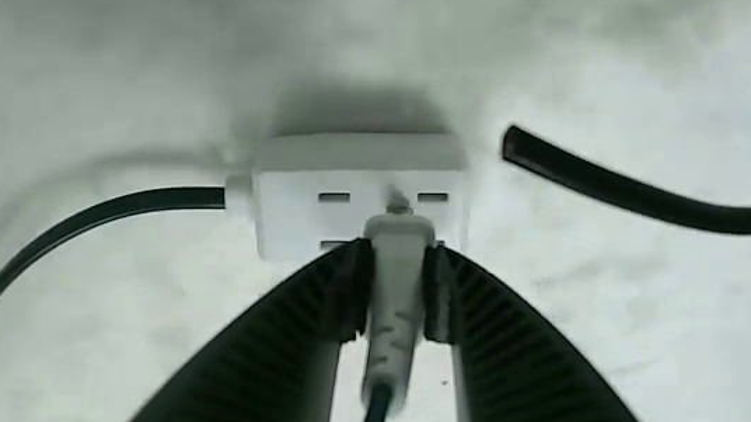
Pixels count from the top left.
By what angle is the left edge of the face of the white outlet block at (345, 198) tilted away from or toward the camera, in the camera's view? 4 degrees away
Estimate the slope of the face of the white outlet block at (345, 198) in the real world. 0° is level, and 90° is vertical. 1 degree
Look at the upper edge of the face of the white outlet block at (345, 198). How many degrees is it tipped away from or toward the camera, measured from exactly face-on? 26 degrees toward
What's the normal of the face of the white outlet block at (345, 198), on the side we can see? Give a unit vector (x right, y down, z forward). (-0.02, 0.45, -0.89)
